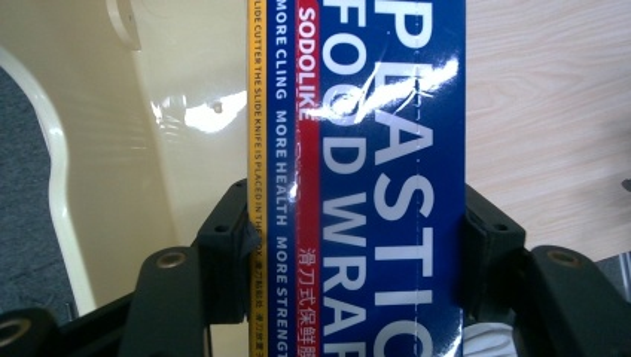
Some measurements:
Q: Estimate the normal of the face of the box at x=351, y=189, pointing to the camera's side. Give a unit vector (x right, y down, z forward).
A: [0.06, 0.02, -1.00]
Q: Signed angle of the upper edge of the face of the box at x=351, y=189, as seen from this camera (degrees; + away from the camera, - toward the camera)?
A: -3
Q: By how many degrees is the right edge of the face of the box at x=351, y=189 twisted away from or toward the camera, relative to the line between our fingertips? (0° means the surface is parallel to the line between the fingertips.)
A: 4 degrees away
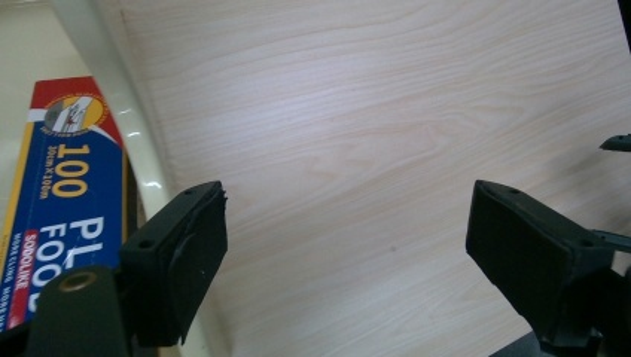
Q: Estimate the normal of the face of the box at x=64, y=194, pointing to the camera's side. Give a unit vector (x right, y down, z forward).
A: [0.12, -0.56, -0.82]
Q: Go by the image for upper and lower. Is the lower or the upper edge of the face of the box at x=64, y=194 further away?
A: Upper
